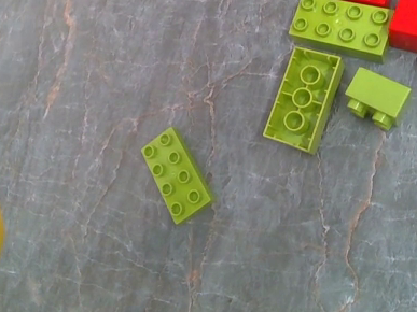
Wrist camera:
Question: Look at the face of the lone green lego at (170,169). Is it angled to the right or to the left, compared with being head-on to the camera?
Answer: Left

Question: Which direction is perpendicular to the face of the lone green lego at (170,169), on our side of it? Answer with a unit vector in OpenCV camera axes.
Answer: x=-0.41, y=-0.11, z=-0.91

